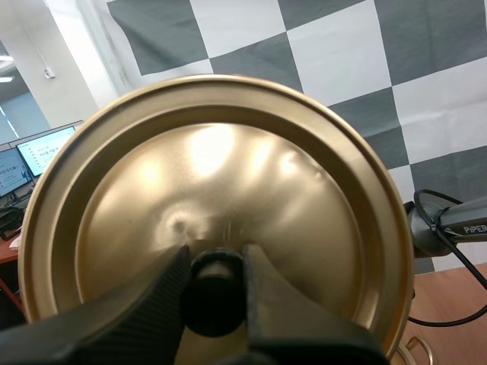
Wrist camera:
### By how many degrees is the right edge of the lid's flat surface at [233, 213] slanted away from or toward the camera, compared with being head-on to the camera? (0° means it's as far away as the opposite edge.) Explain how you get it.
Normal (right, down, forward): (-0.02, -0.03, -1.00)
Result: 3° toward the camera

